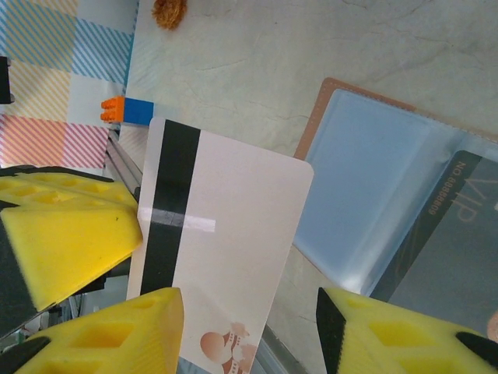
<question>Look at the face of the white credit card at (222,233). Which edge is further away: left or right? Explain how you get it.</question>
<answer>Normal (right, down, forward): x=-0.32, y=0.20, z=-0.93
Result: left</answer>
